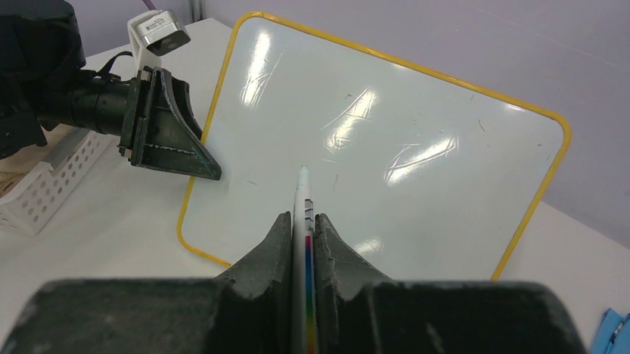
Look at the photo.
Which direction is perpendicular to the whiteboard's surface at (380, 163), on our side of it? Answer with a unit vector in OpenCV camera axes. x=-0.23, y=0.06, z=-0.97
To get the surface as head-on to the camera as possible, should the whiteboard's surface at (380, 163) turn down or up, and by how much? Turn it 1° up
